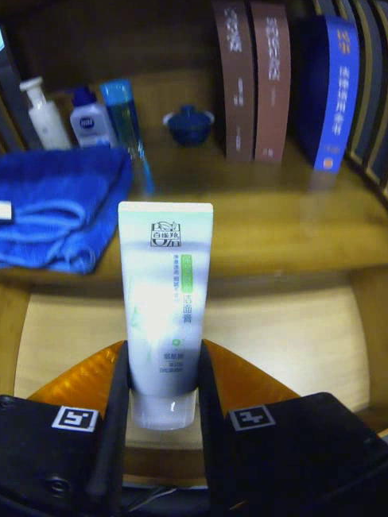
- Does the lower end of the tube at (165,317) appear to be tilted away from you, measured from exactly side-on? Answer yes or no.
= Yes
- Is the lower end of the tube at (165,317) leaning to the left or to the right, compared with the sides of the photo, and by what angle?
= 2 degrees to the left
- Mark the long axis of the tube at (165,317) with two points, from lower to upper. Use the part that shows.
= (160,430) and (169,202)
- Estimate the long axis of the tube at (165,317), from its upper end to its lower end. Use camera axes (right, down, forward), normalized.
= [-0.05, 0.98, 0.20]
